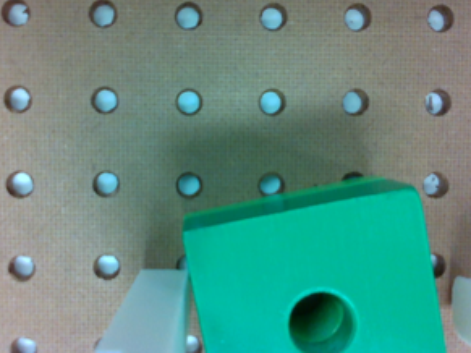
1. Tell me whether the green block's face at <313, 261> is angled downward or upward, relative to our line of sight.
Down.
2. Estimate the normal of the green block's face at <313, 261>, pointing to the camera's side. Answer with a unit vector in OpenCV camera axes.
x=0.05, y=0.10, z=-0.99
